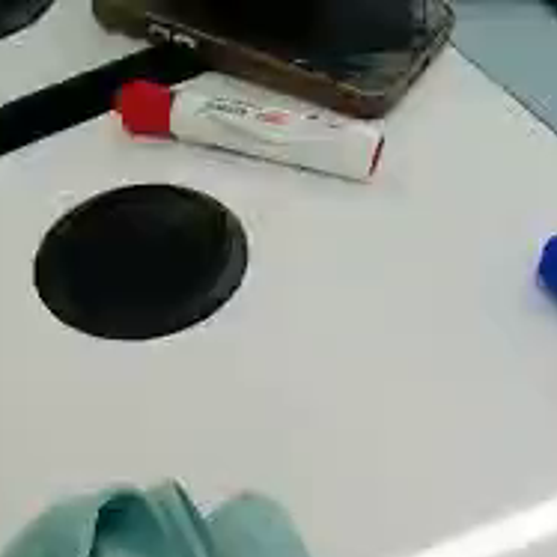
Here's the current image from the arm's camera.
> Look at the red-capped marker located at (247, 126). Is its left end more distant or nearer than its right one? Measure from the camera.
More distant
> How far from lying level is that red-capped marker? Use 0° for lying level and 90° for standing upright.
1 deg
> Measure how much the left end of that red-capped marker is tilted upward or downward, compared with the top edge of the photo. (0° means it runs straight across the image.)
11 deg up
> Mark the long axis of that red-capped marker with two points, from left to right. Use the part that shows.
(114, 101) and (381, 152)
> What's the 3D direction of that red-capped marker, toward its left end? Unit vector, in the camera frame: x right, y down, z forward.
[-0.94, -0.26, 0.22]
